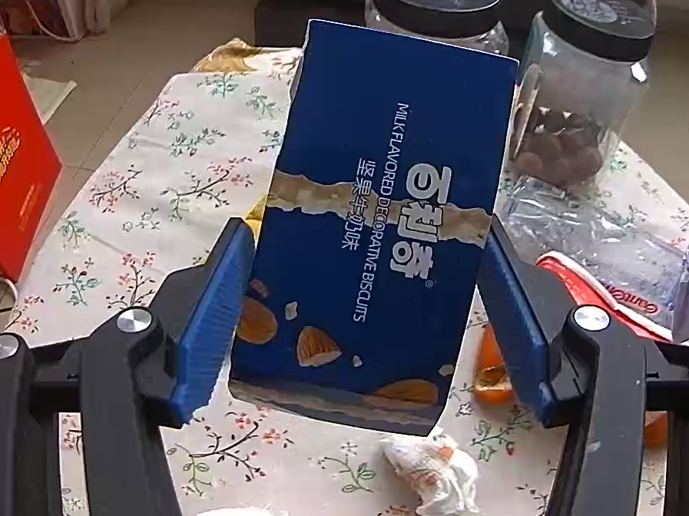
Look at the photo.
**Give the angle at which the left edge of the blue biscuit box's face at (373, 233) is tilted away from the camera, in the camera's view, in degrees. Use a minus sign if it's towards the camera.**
1

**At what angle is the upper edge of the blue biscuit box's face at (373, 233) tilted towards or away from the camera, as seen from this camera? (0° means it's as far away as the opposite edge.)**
3° towards.

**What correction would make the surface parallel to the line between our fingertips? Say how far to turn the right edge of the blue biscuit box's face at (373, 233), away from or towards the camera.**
Turn it 3° away from the camera.

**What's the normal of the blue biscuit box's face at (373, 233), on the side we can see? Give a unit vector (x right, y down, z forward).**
x=-0.08, y=0.11, z=-0.99

